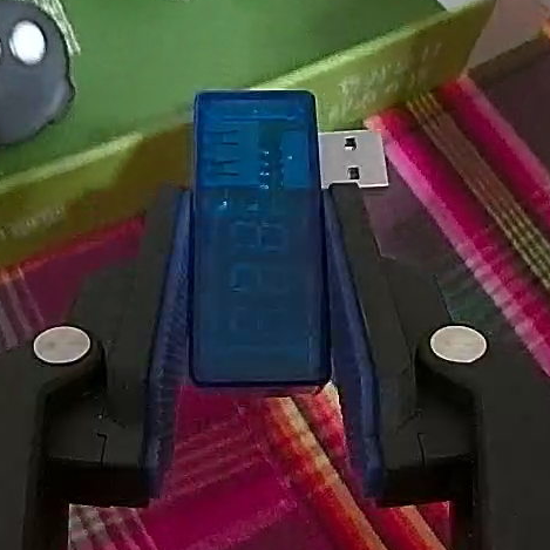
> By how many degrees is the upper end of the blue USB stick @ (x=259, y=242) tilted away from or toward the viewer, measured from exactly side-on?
18 deg away
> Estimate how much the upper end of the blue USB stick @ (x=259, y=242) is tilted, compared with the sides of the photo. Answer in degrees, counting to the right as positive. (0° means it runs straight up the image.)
0
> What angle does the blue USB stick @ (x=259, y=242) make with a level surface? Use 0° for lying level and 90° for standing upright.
8 deg
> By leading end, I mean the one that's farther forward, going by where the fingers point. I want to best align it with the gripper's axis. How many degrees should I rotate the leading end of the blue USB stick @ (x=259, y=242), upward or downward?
turn it 40 deg down
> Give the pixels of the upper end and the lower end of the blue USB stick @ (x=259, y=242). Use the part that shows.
(x=258, y=91) and (x=259, y=392)
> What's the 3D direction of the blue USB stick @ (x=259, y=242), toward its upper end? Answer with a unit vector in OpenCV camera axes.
x=-0.01, y=-0.97, z=0.25
